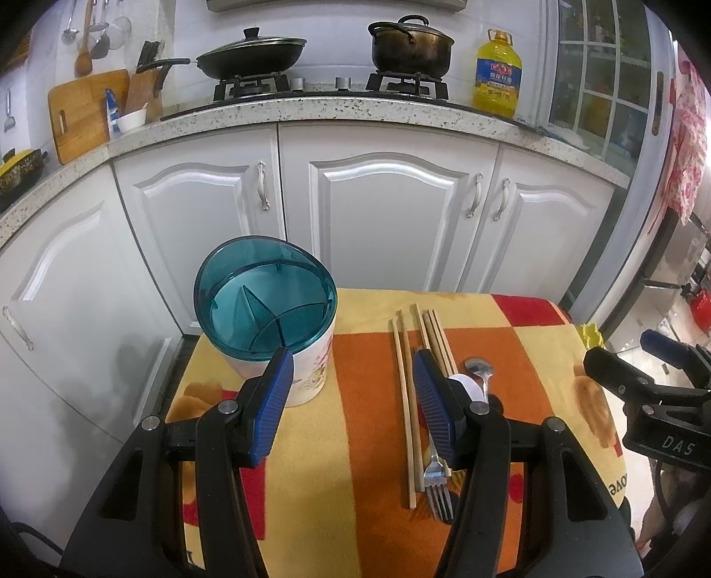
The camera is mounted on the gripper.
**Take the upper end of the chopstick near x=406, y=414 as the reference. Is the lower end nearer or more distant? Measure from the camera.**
Nearer.

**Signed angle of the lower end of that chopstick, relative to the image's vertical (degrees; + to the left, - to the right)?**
-6

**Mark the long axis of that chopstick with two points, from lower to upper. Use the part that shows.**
x=413, y=509 and x=395, y=318

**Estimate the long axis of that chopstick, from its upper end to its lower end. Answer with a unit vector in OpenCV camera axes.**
(0.01, 0.68, -0.73)

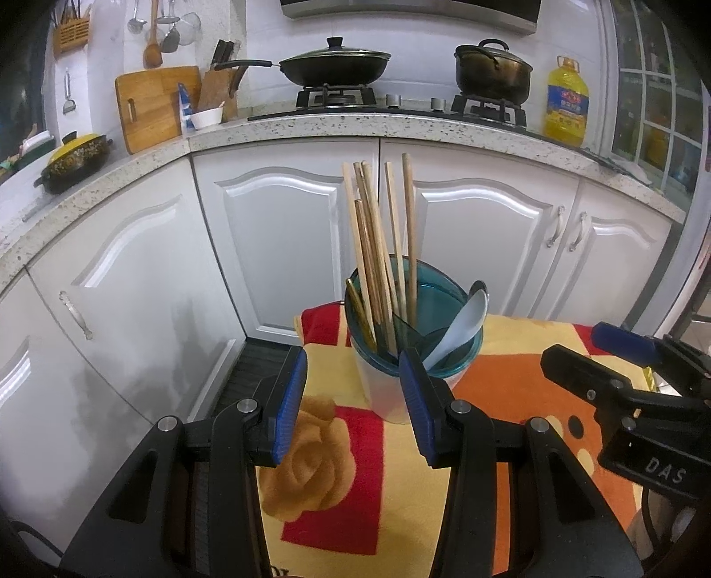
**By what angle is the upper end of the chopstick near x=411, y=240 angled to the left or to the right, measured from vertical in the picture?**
2 degrees left.

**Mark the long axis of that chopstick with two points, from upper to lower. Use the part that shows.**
x=406, y=153 and x=412, y=327

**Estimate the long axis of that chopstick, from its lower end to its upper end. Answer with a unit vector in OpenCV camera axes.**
(-0.05, -0.98, -0.21)

